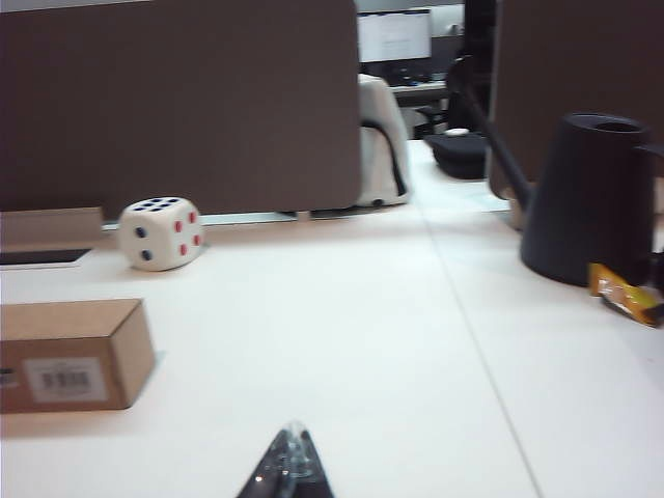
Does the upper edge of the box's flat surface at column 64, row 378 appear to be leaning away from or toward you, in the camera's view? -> Toward.
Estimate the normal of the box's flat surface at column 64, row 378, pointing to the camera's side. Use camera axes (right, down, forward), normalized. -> [-0.04, 0.33, -0.94]
